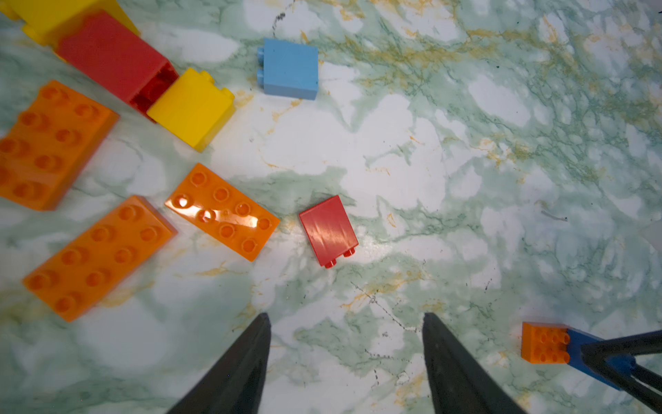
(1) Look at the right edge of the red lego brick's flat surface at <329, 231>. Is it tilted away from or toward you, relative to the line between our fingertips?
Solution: away from me
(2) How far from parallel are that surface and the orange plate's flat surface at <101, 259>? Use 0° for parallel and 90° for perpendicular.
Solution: 2°
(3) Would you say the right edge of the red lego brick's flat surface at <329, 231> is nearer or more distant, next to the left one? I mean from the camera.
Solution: more distant
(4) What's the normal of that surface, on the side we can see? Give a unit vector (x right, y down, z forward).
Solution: x=0.24, y=-0.02, z=-0.97
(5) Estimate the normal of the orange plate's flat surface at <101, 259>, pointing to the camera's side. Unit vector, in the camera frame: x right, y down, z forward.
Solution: x=0.24, y=-0.05, z=-0.97
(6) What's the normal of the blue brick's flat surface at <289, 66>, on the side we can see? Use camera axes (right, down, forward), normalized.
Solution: x=0.25, y=-0.03, z=-0.97
